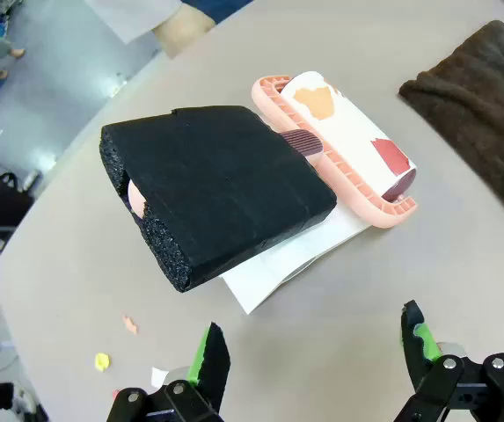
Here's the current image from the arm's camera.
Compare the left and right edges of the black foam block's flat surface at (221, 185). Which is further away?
the right edge
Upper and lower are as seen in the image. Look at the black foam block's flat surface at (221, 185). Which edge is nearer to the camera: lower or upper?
the lower edge
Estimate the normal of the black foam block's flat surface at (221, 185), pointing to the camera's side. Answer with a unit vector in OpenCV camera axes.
x=0.37, y=-0.56, z=-0.74
